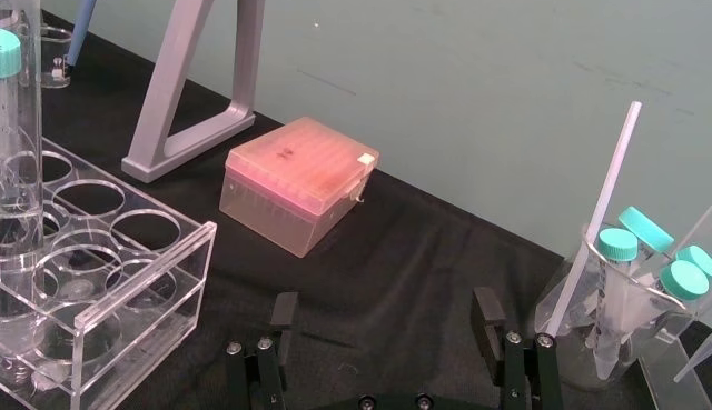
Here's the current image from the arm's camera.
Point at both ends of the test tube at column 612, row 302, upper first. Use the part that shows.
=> column 621, row 229 and column 602, row 379
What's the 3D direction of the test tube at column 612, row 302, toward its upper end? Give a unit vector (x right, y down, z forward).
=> x=-0.10, y=-0.88, z=-0.46
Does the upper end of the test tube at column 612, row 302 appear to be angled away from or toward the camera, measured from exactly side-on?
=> toward the camera
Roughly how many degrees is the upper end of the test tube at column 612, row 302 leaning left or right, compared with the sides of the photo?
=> 7 deg right
